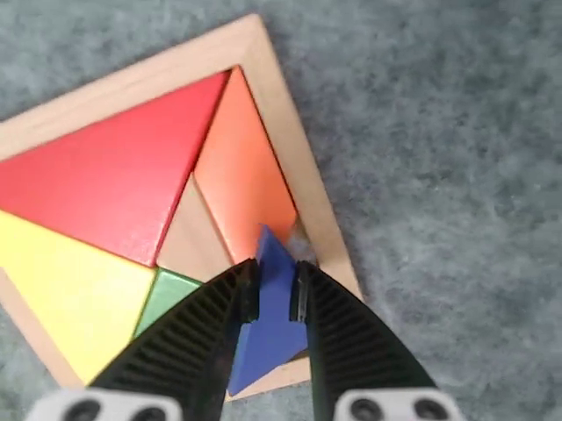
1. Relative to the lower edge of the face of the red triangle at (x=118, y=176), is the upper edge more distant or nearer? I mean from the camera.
Nearer.
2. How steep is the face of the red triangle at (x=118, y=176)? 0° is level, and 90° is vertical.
0°.
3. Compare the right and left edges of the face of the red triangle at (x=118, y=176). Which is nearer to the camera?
Right.
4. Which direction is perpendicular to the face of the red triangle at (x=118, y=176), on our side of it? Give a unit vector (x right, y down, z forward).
(-0.07, 0.34, -0.94)
